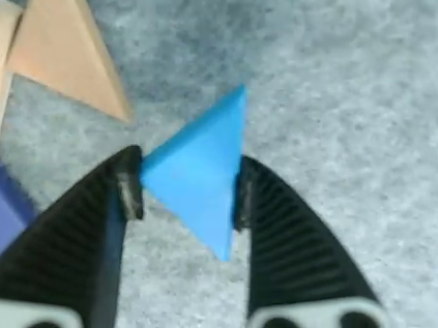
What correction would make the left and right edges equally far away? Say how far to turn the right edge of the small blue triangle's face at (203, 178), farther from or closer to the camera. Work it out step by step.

Normal (right, down, forward): x=0.11, y=0.52, z=-0.85
Result: turn it 5° closer to the camera

